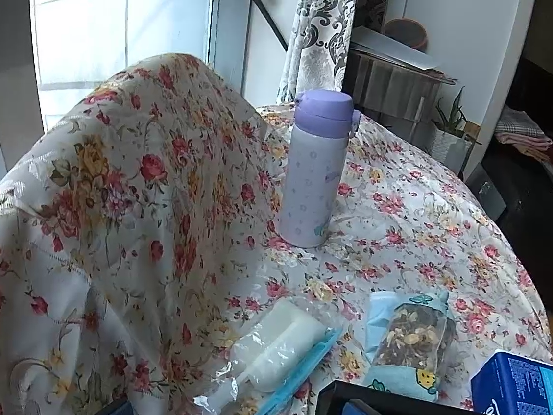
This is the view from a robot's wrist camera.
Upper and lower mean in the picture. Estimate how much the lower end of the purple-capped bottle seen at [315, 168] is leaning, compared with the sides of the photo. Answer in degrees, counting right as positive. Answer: -13
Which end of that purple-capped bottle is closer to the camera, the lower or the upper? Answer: Upper.
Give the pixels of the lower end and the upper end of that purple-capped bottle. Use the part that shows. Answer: [296, 246] and [332, 90]
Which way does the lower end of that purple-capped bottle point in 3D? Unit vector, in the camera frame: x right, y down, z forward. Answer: (-0.16, 0.84, 0.51)
